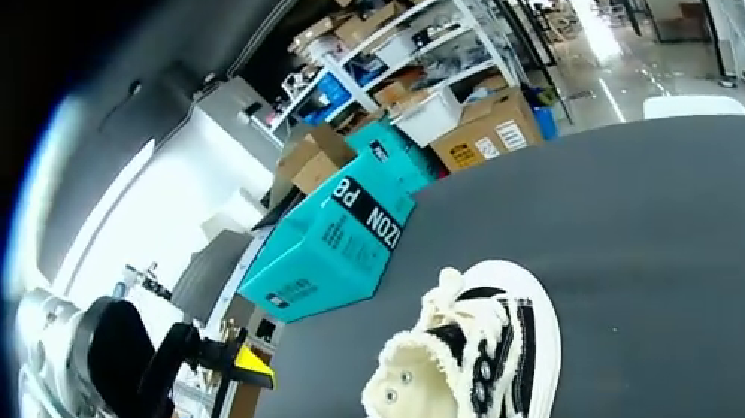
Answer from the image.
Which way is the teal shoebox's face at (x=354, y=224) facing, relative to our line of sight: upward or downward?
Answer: upward
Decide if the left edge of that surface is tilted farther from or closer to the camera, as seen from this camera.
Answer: closer to the camera
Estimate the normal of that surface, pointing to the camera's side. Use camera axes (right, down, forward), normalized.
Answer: [0.64, -0.32, -0.70]
